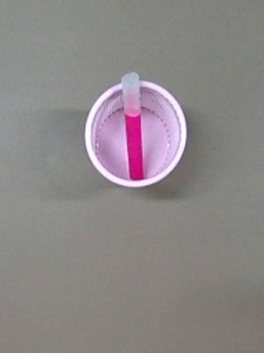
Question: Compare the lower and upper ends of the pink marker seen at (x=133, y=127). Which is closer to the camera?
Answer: Upper.

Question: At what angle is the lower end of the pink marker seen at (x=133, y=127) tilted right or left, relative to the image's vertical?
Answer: Right by 3°.

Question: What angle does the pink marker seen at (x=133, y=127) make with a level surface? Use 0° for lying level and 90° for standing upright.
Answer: 52°.

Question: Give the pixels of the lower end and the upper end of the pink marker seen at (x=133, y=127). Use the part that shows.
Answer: (x=136, y=179) and (x=130, y=72)

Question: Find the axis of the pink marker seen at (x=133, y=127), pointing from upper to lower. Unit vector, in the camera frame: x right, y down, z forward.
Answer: (0.05, 0.65, 0.76)

